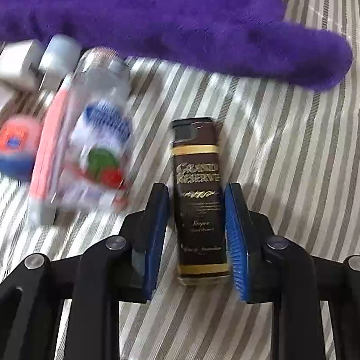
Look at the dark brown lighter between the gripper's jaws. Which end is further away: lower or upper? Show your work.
Ends: upper x=194, y=118; lower x=205, y=284
Axis, lower to upper (right, down, forward): (-0.04, -0.98, 0.21)
Result: Upper.
